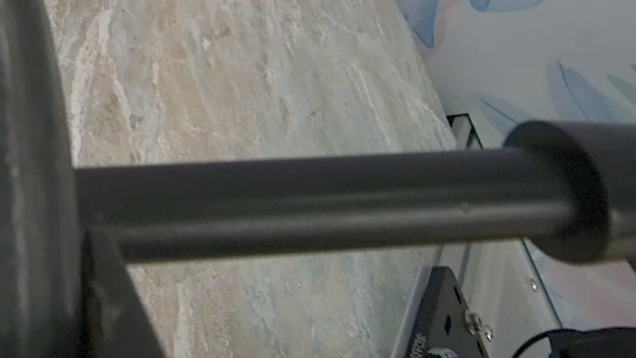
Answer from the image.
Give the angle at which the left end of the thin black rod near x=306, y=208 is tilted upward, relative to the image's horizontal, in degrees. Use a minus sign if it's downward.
-3
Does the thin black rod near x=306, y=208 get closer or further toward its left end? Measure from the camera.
Closer.
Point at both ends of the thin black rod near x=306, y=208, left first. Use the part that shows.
x=79, y=220 and x=586, y=193
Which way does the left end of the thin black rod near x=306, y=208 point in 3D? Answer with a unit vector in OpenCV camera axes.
(-0.86, 0.11, -0.51)
